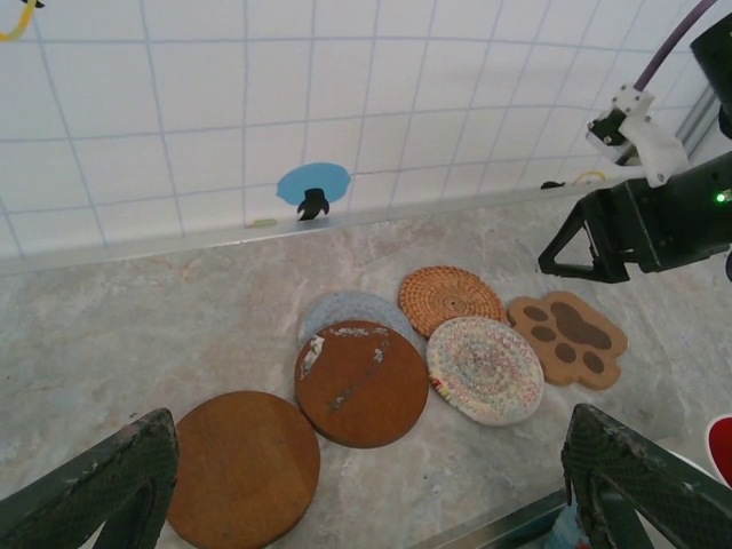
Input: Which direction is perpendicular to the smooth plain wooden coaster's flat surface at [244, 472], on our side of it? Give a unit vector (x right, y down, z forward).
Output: x=0.14, y=-0.71, z=-0.69
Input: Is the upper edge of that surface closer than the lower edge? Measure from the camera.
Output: No
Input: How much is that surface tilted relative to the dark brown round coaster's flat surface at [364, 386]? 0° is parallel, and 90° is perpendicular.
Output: 5 deg
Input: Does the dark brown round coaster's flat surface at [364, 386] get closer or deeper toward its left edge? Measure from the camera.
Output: Closer
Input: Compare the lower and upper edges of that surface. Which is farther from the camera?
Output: Upper
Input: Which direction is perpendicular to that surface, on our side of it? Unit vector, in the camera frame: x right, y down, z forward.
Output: x=0.15, y=-0.64, z=-0.75
